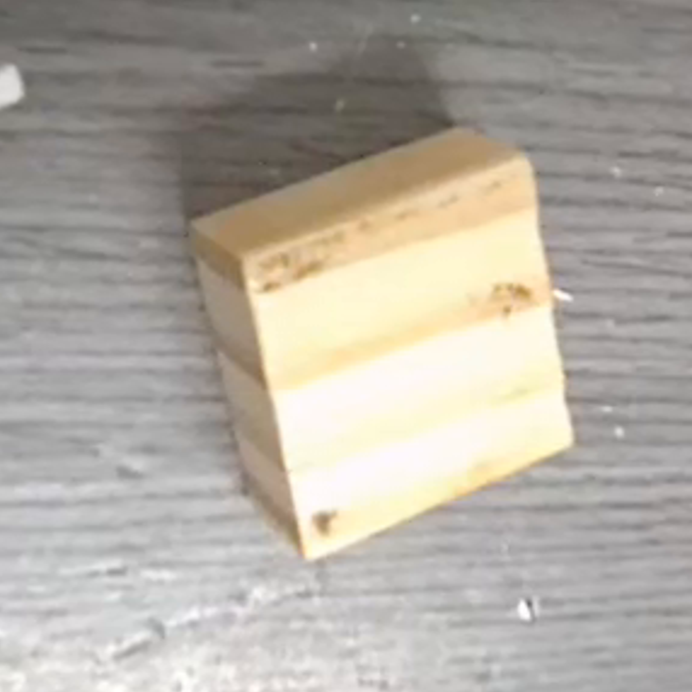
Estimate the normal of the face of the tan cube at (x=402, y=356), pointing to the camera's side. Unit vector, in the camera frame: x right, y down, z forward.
x=0.43, y=0.26, z=-0.86

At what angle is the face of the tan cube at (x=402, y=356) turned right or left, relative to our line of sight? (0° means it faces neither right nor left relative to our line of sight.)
right by 29°

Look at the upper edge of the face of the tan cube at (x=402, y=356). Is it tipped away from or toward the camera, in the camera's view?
toward

